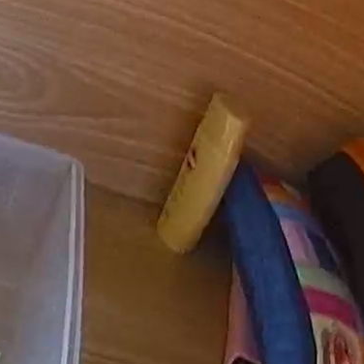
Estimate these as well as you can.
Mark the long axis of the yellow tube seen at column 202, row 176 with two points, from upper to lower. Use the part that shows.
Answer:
column 231, row 102 and column 170, row 250
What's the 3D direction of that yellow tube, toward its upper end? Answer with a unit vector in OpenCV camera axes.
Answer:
(0.39, -0.84, -0.38)
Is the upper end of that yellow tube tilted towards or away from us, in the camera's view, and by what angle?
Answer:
Towards us by 21°.
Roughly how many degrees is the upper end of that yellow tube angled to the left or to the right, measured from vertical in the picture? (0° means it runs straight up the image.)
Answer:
To the right by 23°.
